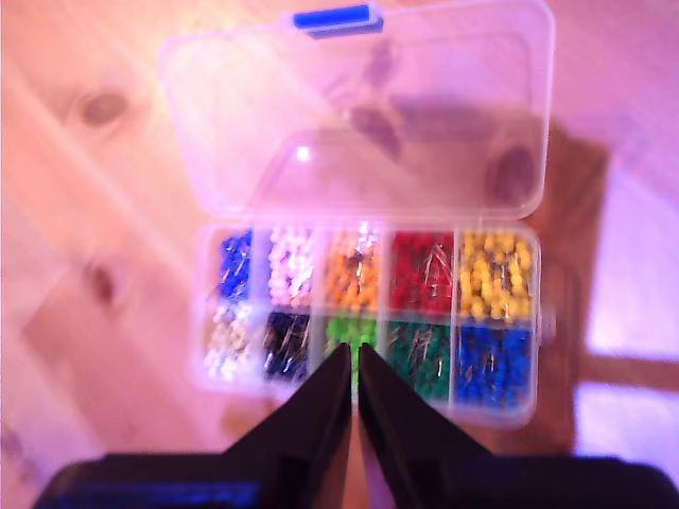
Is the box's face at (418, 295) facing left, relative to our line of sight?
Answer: Yep
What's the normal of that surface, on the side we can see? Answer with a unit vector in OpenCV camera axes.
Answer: (-0.31, -0.16, -0.94)
